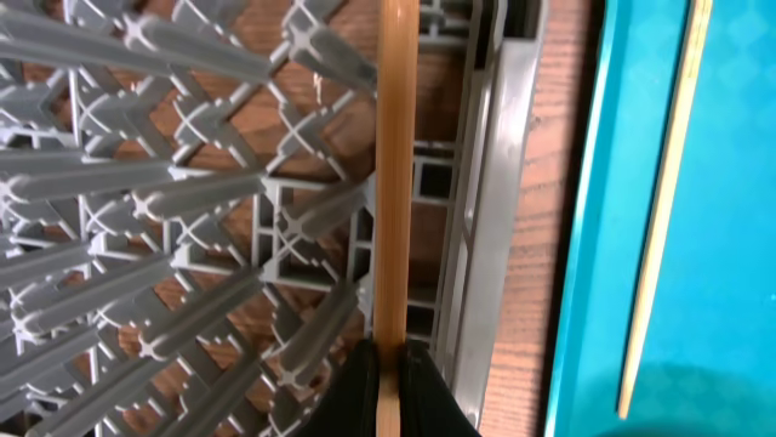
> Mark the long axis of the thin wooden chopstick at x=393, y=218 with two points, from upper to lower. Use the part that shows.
x=400, y=0 and x=386, y=436
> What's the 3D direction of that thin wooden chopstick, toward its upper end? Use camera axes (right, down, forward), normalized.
(0.03, -0.97, -0.24)
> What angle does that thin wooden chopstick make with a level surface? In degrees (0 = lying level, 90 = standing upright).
3 deg
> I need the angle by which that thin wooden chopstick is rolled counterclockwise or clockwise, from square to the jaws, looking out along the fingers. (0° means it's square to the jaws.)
Clockwise by 1 deg
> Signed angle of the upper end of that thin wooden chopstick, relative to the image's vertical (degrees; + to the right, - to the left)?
2
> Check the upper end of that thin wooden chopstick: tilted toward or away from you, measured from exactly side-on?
Toward me
